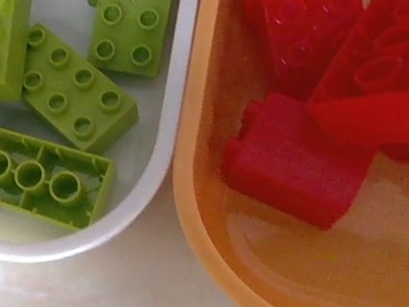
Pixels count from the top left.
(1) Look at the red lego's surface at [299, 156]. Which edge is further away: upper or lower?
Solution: Upper
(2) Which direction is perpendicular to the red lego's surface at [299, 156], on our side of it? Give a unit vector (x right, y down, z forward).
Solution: [0.03, -0.30, -0.95]
